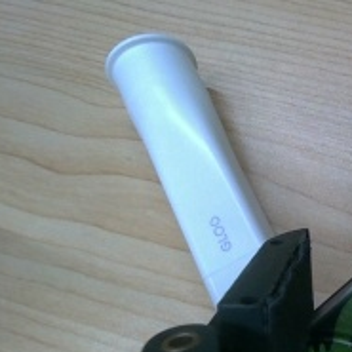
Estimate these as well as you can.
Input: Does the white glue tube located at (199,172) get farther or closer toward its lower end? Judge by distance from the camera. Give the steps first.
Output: Ends: lower (251,288); upper (139,35)
Axis, upper to lower (right, down, forward): (0.29, 0.80, -0.53)
Result: closer
